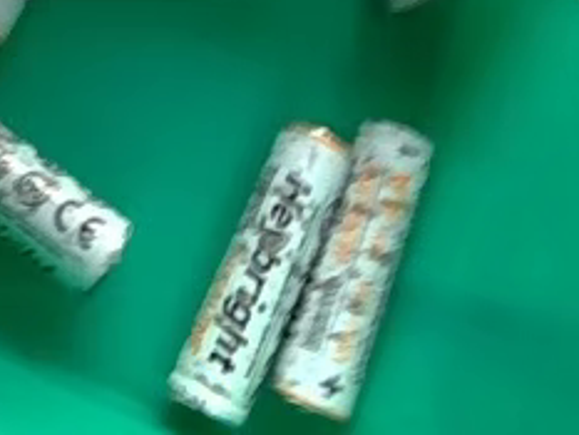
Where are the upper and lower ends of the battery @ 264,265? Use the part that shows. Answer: 323,129 and 199,414
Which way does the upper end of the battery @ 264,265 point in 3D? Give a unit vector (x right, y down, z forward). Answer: x=0.42, y=-0.89, z=0.18
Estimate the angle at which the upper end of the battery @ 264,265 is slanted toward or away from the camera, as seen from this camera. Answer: 8° away from the camera
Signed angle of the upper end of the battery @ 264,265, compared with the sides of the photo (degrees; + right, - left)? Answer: 24
